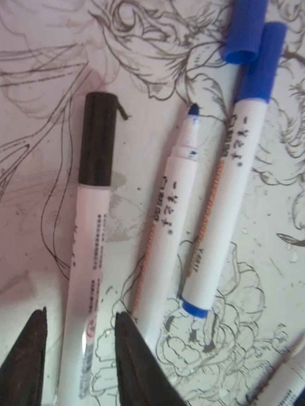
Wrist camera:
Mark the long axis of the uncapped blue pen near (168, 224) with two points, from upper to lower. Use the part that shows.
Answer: (194, 106) and (139, 347)
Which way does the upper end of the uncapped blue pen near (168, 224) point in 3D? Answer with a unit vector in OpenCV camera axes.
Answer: x=0.23, y=-0.97, z=-0.04
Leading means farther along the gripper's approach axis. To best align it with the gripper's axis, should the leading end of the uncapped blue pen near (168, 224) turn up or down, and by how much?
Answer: Turn it down by 67°
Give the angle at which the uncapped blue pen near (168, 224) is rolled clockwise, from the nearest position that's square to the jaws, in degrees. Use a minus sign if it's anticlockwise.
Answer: 13
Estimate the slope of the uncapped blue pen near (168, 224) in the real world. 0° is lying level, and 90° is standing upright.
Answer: 1°
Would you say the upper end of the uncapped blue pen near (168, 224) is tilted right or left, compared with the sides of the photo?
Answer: Right
